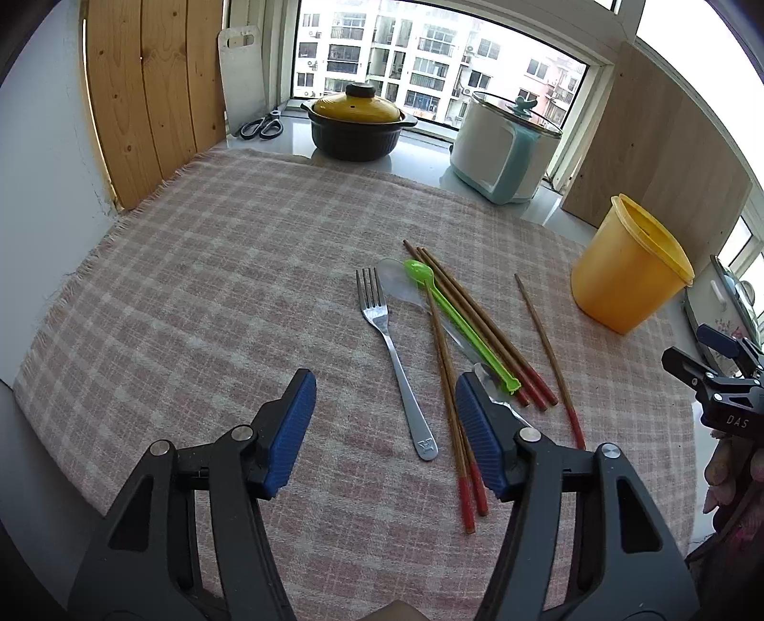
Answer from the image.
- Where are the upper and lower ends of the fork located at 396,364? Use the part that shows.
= 361,268 and 431,459
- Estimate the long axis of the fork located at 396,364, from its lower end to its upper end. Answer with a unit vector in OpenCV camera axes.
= x=-0.30, y=-0.81, z=0.50
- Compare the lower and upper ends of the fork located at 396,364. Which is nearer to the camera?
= Lower.
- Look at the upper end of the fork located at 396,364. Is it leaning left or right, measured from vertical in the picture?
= Left.
